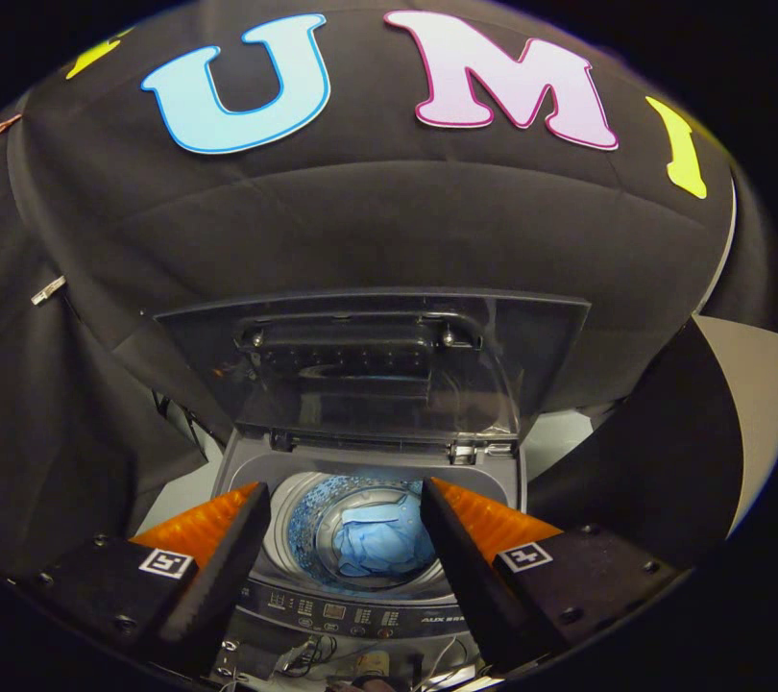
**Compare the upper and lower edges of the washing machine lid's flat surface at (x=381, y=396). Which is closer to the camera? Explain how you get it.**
Normal (right, down, forward): [-0.11, 0.68, -0.73]
Result: Upper.

